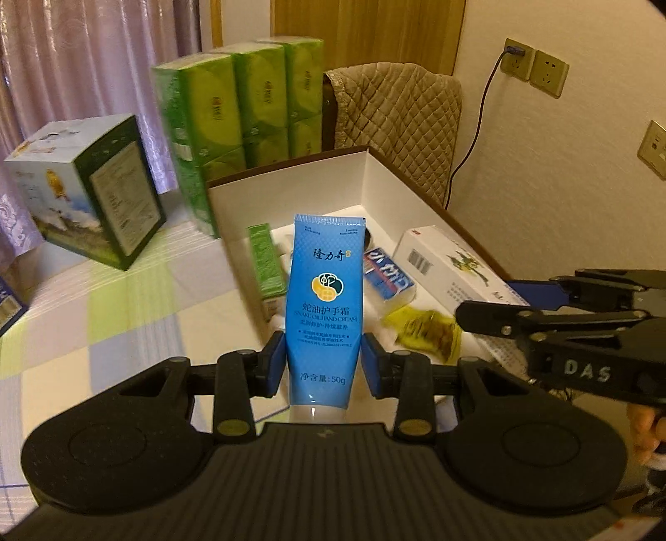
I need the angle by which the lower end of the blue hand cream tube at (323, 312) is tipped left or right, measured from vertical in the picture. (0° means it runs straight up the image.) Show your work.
Ends: lower (320, 409); upper (326, 214)
Result: 2 degrees left

